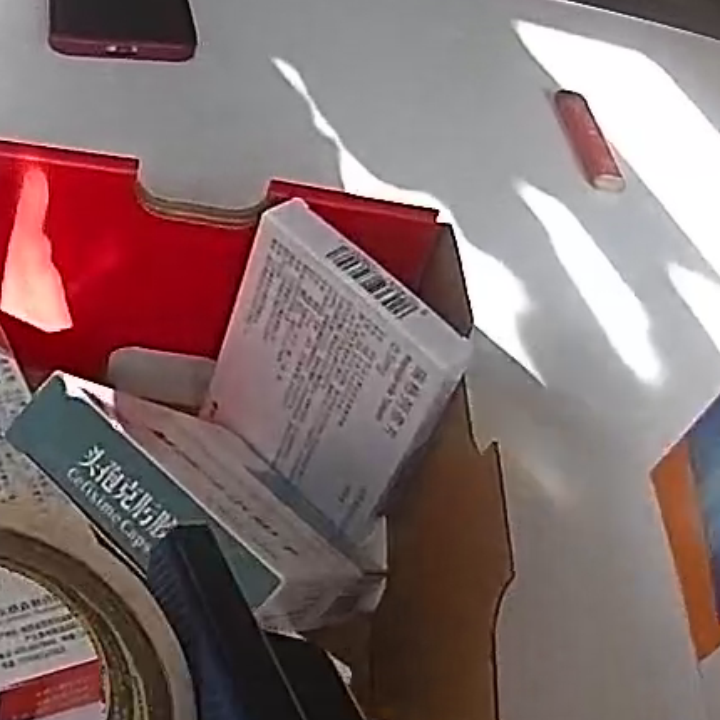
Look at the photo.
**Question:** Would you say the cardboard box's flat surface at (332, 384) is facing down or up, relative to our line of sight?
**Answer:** Down

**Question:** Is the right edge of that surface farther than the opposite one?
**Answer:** No

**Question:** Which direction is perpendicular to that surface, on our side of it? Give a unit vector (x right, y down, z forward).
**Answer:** x=-0.62, y=0.36, z=-0.70

